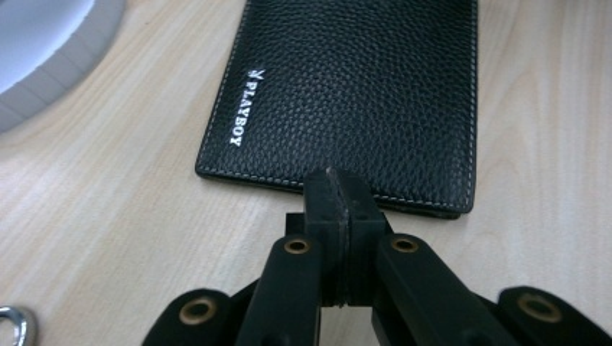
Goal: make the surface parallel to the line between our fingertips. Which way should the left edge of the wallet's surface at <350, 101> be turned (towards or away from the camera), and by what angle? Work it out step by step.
Normal (right, down, forward): (-0.05, -0.34, -0.94)
Line between the fingertips: (1.00, 0.00, 0.00)
Result: Turn it 3° towards the camera.
